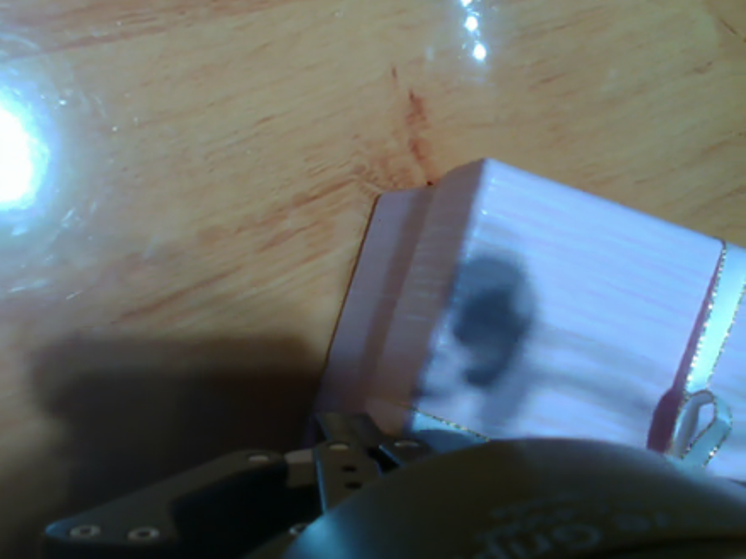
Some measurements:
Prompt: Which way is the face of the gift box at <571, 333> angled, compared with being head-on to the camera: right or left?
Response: Right.

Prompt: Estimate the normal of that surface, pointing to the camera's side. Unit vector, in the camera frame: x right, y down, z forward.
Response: x=0.40, y=0.04, z=-0.91

